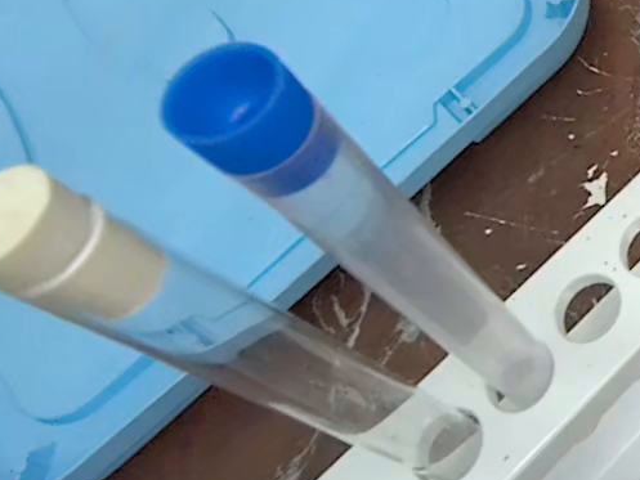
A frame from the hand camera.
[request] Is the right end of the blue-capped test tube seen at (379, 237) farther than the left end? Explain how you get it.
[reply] Ends: right (544, 392); left (192, 60)
Axis, left to right (right, down, forward): (0.48, 0.45, 0.75)
Result: yes
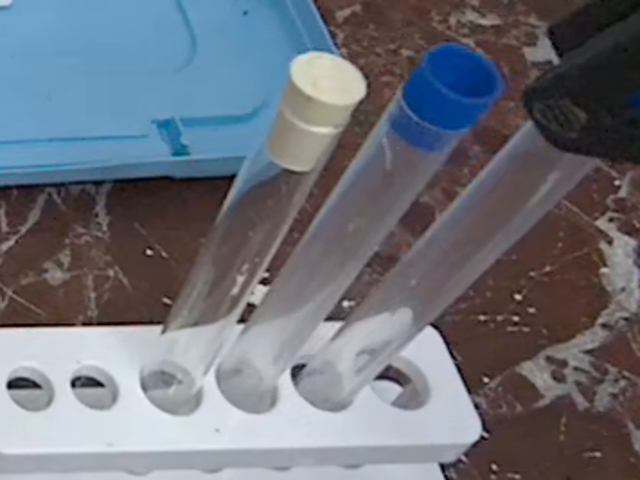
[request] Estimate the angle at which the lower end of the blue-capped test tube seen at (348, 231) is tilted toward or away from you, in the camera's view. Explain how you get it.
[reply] Ends: lower (227, 398); upper (478, 52)
Axis, upper to lower (right, down, forward): (-0.40, 0.58, 0.71)
Result: 45° away from me
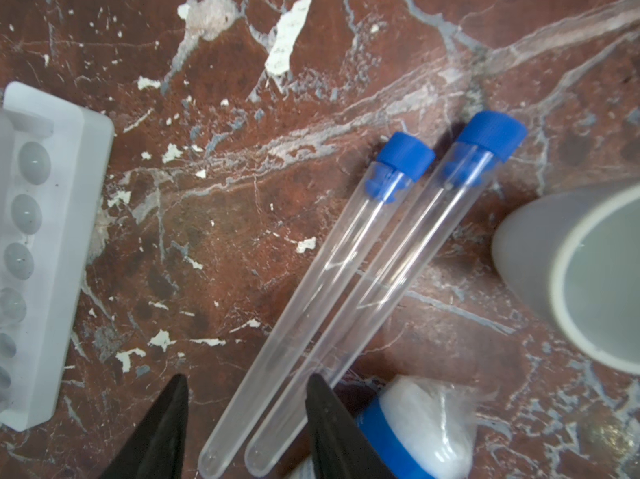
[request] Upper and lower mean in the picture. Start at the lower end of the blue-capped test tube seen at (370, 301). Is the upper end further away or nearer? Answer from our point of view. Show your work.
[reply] Ends: upper (507, 115); lower (247, 468)
Axis, lower to upper (right, down, forward): (0.54, -0.83, -0.14)
Result: nearer
